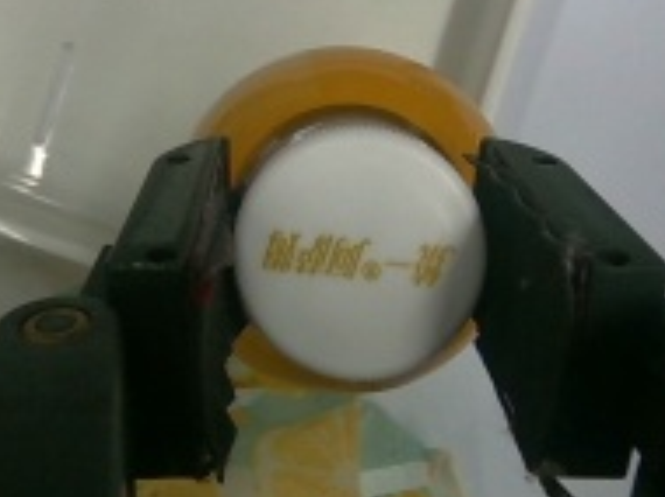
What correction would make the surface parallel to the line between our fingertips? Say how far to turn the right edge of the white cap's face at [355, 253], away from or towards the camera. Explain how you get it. Normal (right, down, forward): (0.03, 0.17, -0.99)
Line between the fingertips: (1.00, 0.00, 0.06)
Result: turn it 2° away from the camera
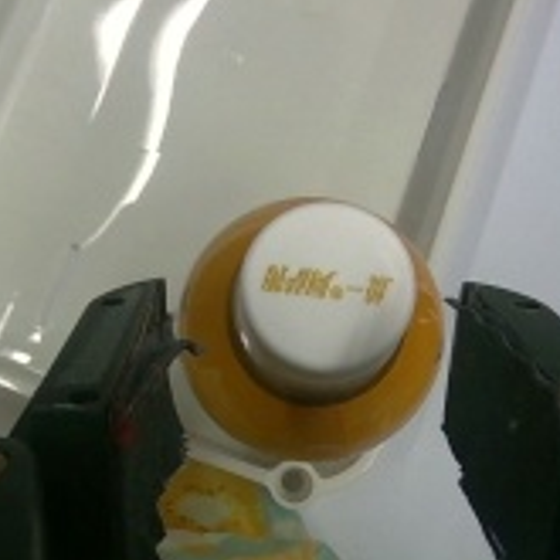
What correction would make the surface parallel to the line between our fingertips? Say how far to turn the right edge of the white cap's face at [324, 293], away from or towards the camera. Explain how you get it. Normal (right, down, forward): (0.05, -0.16, -0.99)
Line between the fingertips: (1.00, 0.00, 0.05)
Result: 0°
